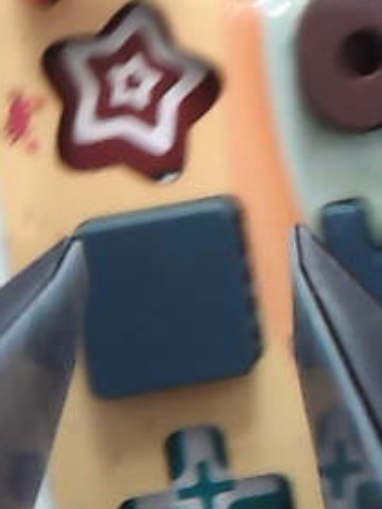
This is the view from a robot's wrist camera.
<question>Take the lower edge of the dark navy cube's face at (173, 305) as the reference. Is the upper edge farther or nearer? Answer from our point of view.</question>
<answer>Nearer.</answer>
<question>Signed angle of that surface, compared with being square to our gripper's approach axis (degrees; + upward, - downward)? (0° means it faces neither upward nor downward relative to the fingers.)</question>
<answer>20</answer>
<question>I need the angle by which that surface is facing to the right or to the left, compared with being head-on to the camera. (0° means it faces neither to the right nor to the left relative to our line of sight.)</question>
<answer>To the left by 1°.</answer>
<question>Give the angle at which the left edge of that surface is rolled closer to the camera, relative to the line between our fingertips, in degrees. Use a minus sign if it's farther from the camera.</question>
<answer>1</answer>
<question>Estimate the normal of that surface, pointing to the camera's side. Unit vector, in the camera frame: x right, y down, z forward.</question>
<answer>[0.00, 0.25, -0.97]</answer>
